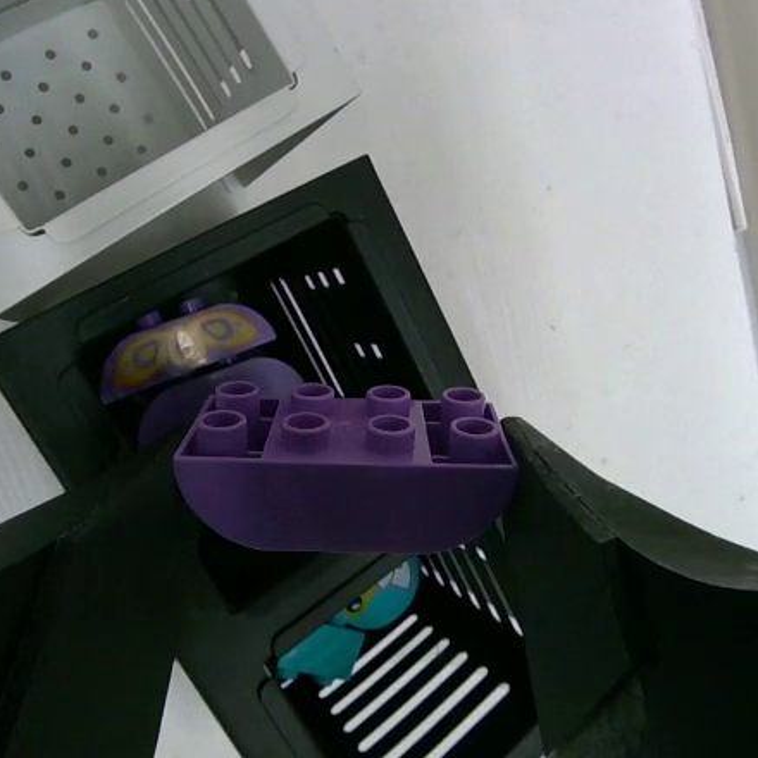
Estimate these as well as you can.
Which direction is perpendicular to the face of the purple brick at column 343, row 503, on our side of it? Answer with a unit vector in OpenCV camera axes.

(0.00, 0.43, -0.90)

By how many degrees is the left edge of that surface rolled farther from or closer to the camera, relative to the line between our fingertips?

0 degrees.

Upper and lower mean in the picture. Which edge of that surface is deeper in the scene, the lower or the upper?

The lower edge.

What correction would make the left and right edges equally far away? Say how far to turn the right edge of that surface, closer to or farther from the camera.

Turn it 3 degrees farther from the camera.

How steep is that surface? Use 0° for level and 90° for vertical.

34 degrees.

